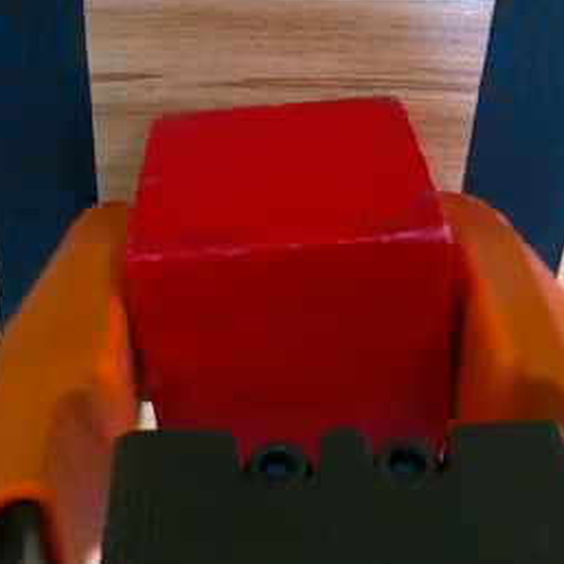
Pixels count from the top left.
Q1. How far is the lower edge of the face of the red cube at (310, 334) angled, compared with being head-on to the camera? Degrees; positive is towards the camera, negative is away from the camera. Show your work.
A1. Normal (right, down, forward): (0.07, 0.59, -0.81)
Result: -40

